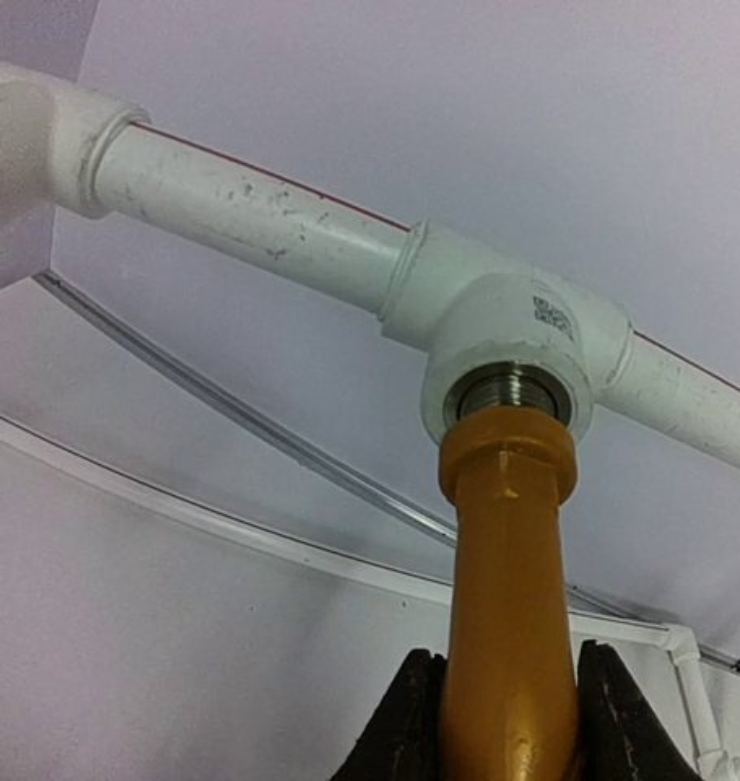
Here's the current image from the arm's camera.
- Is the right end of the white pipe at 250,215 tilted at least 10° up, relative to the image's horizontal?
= no
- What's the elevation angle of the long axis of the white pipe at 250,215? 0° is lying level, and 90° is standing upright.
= 0°
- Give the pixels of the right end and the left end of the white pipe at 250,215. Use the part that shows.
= 395,275 and 103,158
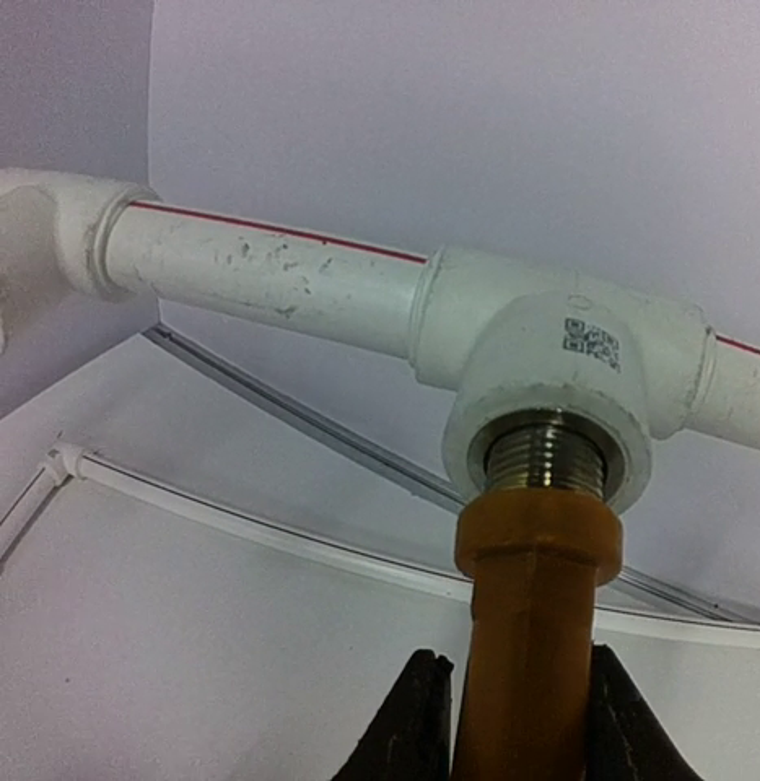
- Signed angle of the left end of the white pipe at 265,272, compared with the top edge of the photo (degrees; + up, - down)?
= 15
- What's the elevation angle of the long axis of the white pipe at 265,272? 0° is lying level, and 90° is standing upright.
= 2°
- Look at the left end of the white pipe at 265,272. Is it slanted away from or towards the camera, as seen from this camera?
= away
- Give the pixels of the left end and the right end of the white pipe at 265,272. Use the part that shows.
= 110,233 and 418,313
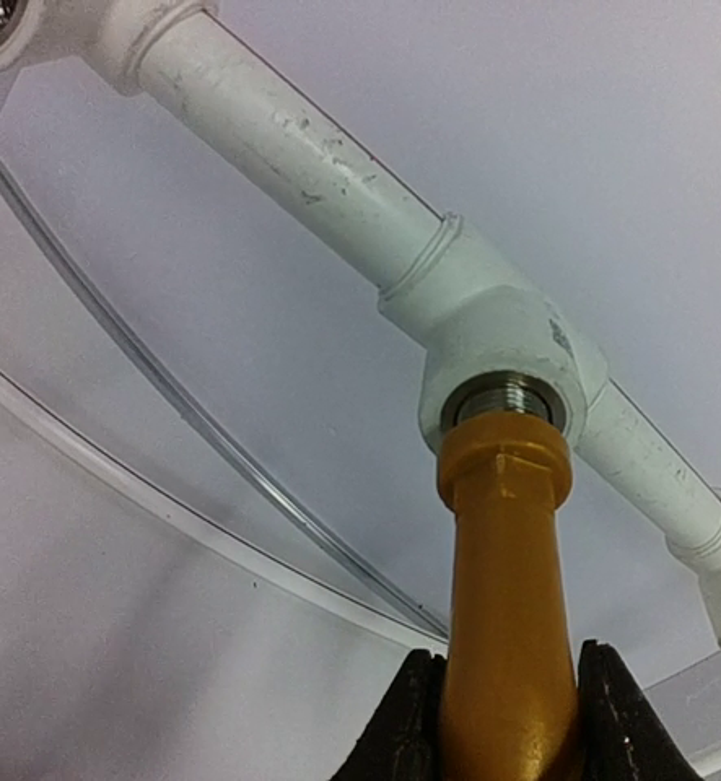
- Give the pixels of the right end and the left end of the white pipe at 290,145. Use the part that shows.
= 416,260 and 163,32
